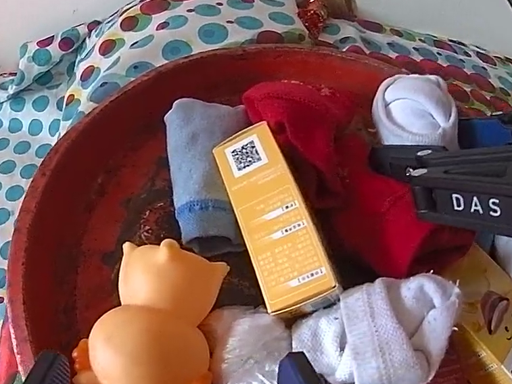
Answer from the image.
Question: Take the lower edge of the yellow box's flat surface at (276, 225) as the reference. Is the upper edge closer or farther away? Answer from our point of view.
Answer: farther away

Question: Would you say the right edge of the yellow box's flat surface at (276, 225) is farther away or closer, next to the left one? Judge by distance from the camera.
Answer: closer

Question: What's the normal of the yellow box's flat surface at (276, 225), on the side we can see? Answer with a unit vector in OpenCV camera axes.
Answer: (-0.33, -0.38, -0.87)

